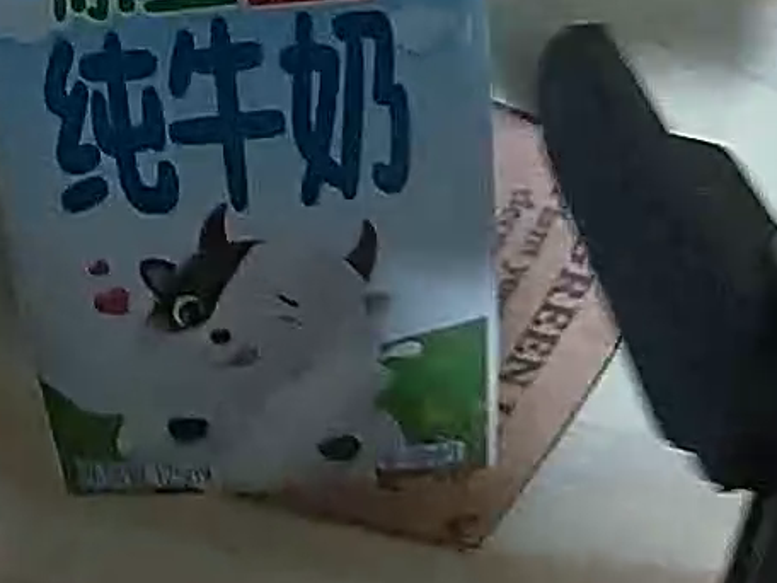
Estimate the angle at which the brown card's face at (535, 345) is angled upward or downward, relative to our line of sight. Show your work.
Normal (right, down, forward): x=0.07, y=0.51, z=-0.86
Result: 34 degrees downward.

